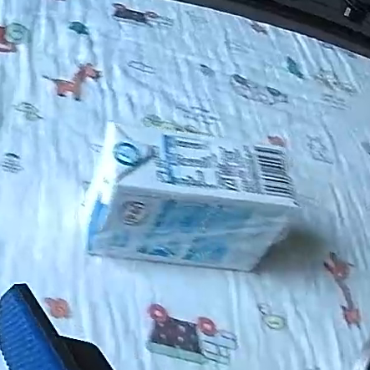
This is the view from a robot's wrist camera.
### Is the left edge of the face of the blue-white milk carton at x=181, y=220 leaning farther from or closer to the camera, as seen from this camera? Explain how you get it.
Normal (right, down, forward): [0.11, 0.78, -0.61]
Result: closer

